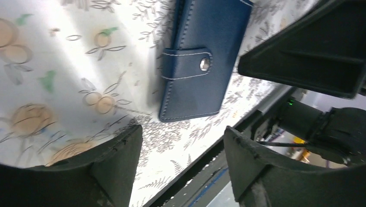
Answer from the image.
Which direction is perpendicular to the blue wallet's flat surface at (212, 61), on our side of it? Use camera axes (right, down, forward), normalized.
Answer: (0.57, 0.43, -0.70)
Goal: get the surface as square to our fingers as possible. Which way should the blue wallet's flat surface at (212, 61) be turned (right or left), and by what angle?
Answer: turn it left by 36°
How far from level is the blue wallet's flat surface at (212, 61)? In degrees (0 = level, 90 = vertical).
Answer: 5°
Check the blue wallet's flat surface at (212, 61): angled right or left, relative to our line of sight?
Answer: right
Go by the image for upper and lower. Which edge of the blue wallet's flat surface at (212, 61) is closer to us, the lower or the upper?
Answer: upper
